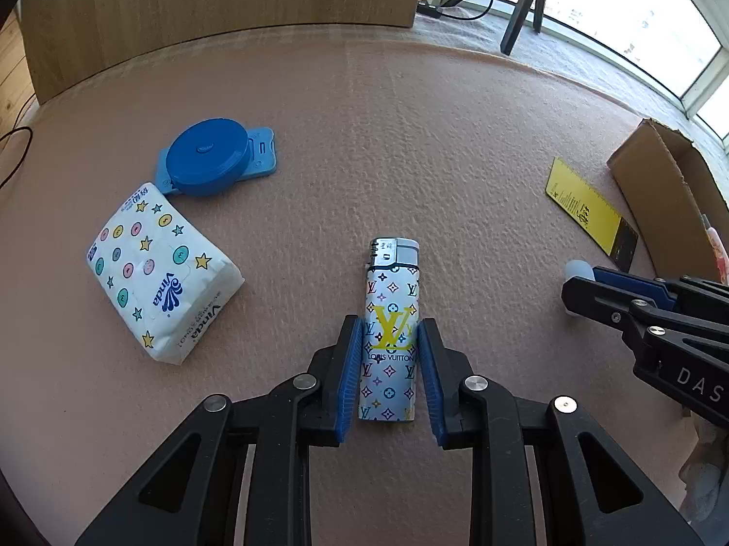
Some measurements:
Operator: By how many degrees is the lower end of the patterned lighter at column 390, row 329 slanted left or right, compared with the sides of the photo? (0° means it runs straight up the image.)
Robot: 3 degrees left.
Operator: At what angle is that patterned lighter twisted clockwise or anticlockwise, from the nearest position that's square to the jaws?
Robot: 4 degrees clockwise.
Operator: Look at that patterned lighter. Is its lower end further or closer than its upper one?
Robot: Closer.
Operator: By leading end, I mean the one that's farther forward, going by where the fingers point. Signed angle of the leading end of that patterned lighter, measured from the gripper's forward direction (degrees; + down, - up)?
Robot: -50
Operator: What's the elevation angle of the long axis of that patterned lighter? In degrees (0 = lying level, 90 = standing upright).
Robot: 1 degree.
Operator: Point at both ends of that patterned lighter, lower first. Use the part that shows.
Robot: column 385, row 420 and column 395, row 238
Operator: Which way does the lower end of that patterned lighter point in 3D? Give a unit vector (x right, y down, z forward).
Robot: x=-0.09, y=0.94, z=-0.34
